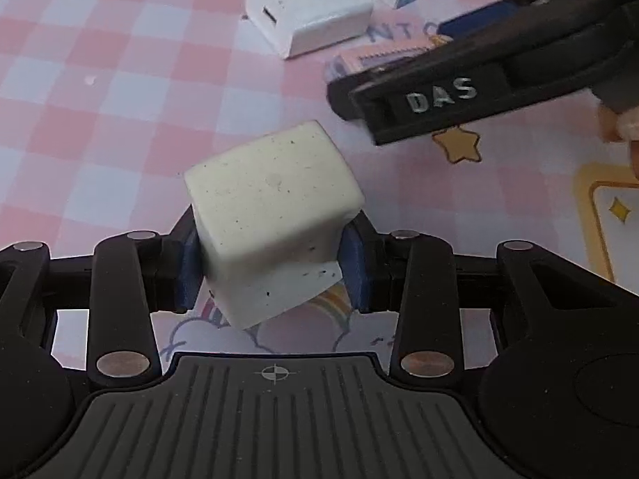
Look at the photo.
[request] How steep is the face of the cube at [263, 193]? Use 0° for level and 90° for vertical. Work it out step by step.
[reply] Normal (right, down, forward): x=0.11, y=-0.36, z=-0.93
Up: x=0.20, y=-0.44, z=-0.88
Result: 7 degrees
